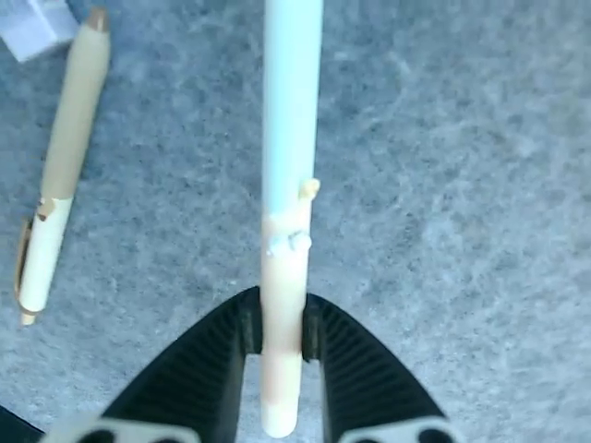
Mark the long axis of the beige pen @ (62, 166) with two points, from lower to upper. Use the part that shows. (23, 324) and (102, 10)
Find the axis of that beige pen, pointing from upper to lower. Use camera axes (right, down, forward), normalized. [-0.47, 0.73, 0.50]
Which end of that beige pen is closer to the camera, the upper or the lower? upper
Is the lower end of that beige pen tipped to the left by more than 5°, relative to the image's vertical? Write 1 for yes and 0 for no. 1
